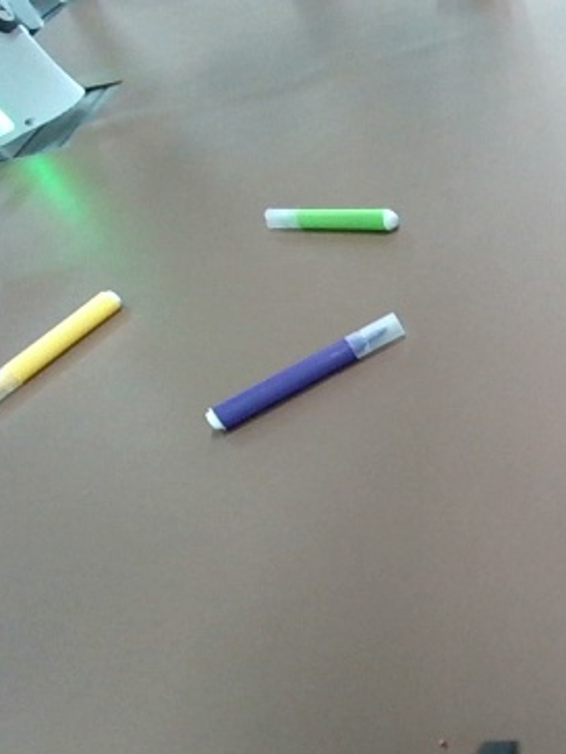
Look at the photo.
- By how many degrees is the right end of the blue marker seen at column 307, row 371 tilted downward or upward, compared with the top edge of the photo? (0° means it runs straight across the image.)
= upward by 28 degrees
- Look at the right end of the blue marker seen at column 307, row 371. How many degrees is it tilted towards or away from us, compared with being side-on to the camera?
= towards us by 2 degrees
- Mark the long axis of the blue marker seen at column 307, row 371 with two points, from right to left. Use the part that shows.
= column 400, row 322 and column 209, row 424
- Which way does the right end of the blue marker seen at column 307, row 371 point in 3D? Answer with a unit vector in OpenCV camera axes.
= x=0.86, y=-0.51, z=-0.05
